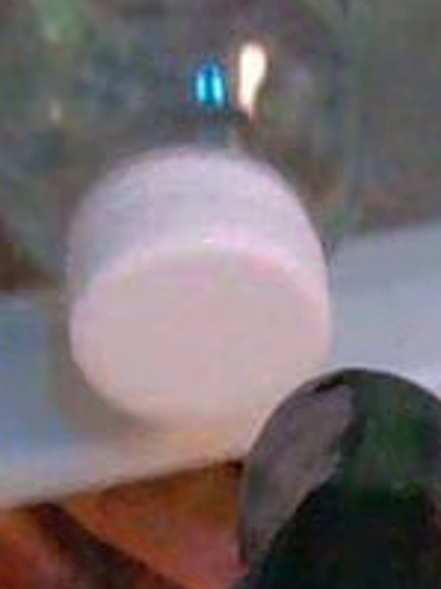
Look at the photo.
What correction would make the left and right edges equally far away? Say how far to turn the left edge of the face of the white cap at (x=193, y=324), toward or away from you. turn it away from me by 4°
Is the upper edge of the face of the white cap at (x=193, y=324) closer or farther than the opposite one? closer
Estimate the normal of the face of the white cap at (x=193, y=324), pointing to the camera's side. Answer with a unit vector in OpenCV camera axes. (0.08, 0.46, -0.88)
